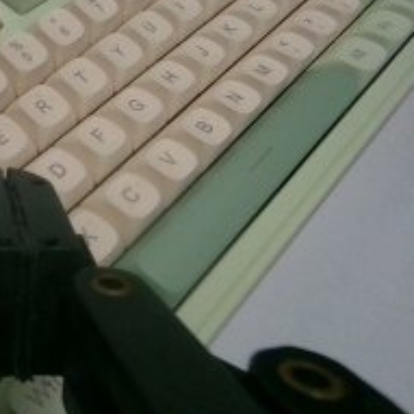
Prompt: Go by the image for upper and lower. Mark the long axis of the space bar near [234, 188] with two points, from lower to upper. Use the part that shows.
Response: [141, 289] and [347, 66]

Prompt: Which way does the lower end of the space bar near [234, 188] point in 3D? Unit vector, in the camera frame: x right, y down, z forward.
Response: x=-0.49, y=0.59, z=-0.64

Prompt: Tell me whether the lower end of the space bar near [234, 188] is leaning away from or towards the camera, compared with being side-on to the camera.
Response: Towards.

